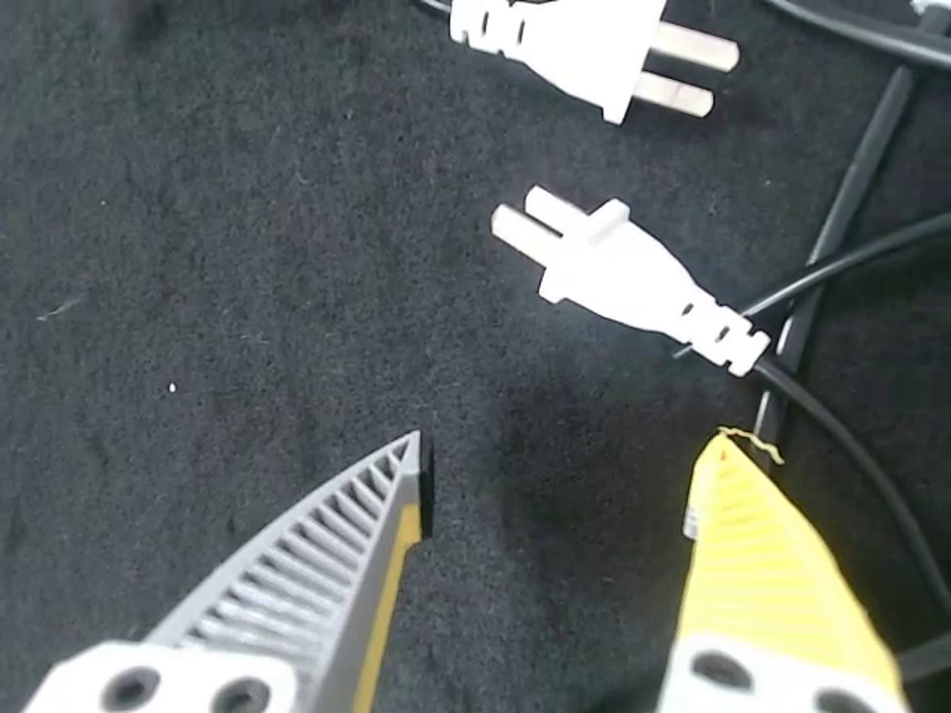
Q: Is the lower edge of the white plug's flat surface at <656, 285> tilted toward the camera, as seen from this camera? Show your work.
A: Normal (right, down, forward): [-0.05, -0.11, -0.99]
Result: Yes
